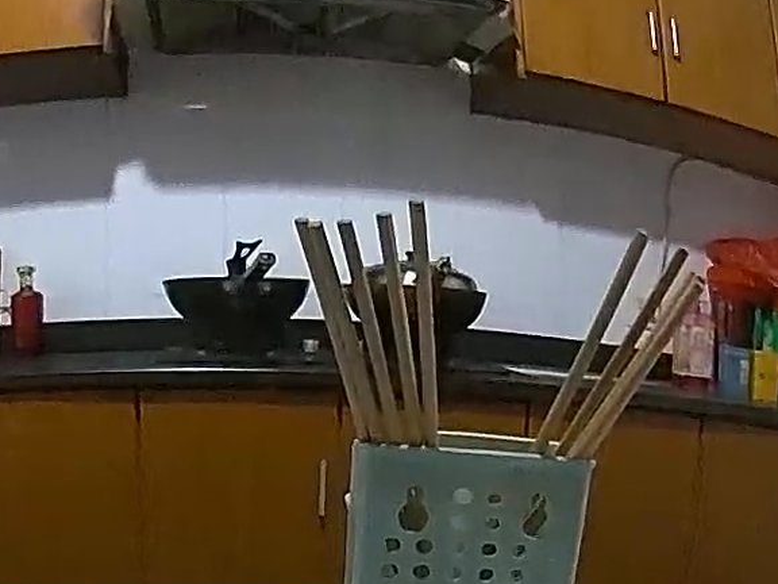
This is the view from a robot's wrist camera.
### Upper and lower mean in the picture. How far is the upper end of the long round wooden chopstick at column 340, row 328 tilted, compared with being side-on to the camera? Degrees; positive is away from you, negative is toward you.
-21

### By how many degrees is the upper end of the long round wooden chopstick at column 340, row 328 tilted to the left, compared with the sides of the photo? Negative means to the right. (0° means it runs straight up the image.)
17

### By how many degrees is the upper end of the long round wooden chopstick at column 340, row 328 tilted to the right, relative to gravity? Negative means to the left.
-18

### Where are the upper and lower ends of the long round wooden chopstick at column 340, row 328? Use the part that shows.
column 305, row 216 and column 372, row 441

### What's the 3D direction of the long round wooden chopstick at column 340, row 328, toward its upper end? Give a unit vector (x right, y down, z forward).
[-0.23, -0.92, -0.32]

